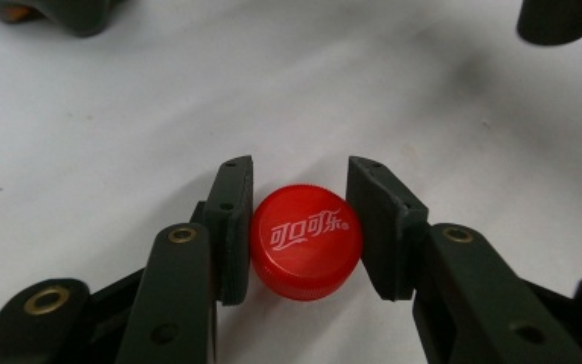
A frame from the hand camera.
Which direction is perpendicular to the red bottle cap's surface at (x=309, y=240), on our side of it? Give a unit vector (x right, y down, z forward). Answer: x=0.14, y=-0.48, z=-0.86
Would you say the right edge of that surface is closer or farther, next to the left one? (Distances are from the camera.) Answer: farther
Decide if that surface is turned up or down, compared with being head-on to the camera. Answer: up
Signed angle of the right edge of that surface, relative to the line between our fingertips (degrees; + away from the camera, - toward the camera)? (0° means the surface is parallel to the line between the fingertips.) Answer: 6
